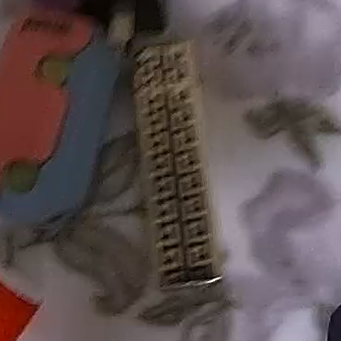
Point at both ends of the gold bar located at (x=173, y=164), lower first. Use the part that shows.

(x=184, y=286) and (x=162, y=41)

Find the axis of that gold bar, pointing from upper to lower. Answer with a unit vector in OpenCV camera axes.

[0.09, 0.96, -0.25]

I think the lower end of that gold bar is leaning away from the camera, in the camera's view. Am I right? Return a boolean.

false

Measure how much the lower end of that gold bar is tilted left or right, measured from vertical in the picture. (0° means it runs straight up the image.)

5° right

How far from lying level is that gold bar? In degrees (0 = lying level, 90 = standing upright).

0°

